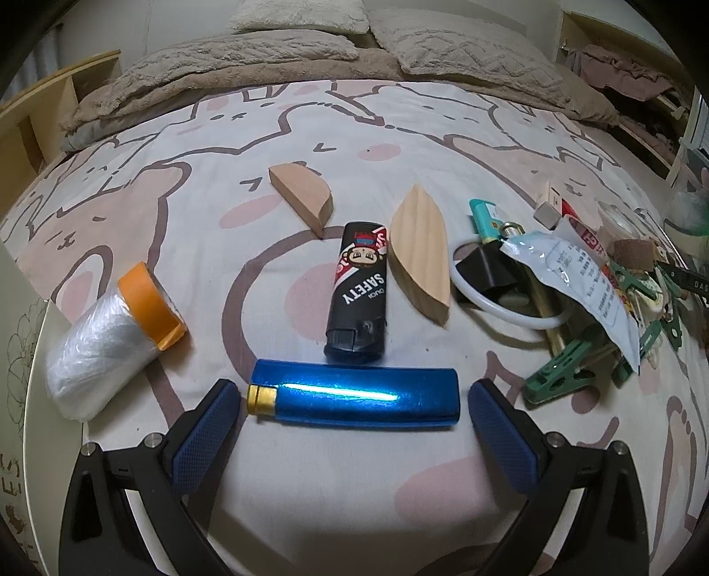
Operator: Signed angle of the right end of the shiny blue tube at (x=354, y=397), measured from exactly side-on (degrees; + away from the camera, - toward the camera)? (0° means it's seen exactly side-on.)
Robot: 0
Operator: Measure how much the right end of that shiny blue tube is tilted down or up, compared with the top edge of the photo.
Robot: down by 2°
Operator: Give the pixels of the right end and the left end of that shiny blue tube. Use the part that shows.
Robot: (x=459, y=397) and (x=249, y=388)
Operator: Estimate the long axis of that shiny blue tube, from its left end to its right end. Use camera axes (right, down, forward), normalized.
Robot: [1.00, 0.04, -0.01]
